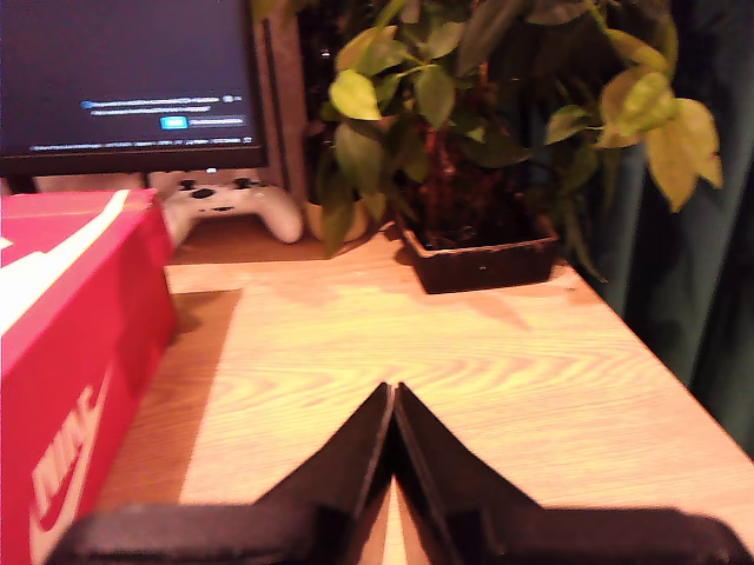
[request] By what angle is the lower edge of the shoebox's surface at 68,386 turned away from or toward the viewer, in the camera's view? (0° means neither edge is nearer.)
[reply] 4 deg away
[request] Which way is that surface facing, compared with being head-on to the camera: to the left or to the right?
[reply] right
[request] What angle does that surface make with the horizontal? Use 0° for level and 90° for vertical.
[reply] 86 deg
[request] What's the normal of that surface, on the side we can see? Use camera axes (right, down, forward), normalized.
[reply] [1.00, 0.00, 0.08]
